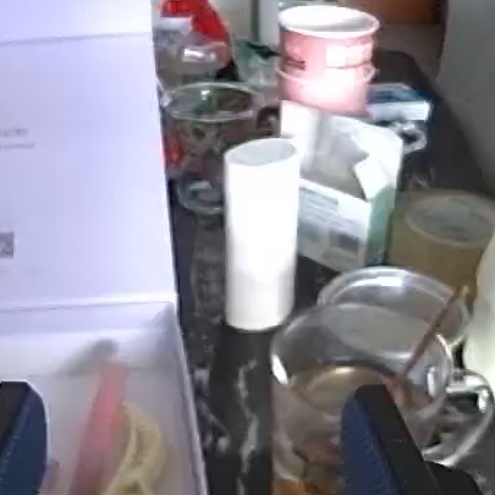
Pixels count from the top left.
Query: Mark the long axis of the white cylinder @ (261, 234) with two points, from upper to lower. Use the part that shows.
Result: (262, 136) and (259, 332)
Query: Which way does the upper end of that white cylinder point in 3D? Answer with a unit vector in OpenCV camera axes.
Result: [0.00, -0.86, -0.50]
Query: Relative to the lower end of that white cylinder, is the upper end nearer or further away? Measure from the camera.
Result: nearer
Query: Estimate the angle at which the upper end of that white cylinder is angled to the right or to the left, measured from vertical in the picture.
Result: 1 degree right
